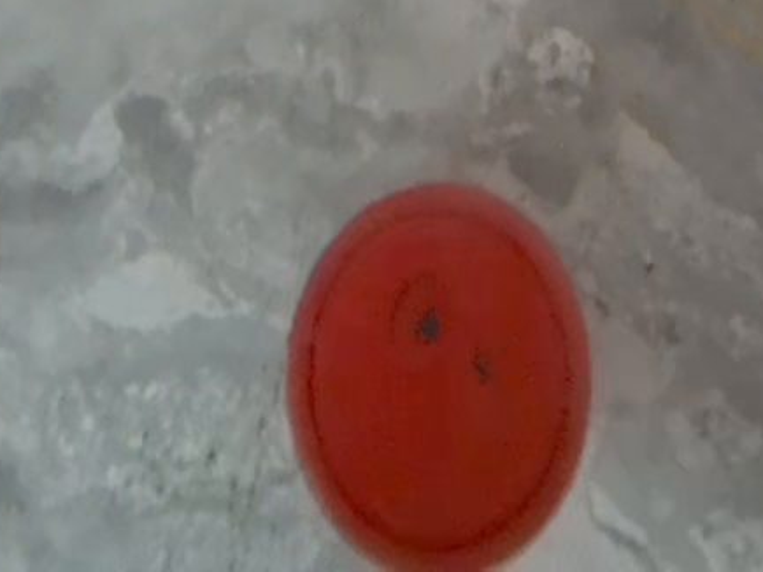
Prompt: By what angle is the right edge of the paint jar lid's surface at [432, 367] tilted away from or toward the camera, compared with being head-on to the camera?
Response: 6 deg toward the camera

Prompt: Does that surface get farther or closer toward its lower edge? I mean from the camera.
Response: farther

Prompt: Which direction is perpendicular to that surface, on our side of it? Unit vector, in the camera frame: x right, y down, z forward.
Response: (-0.14, 0.10, -0.98)

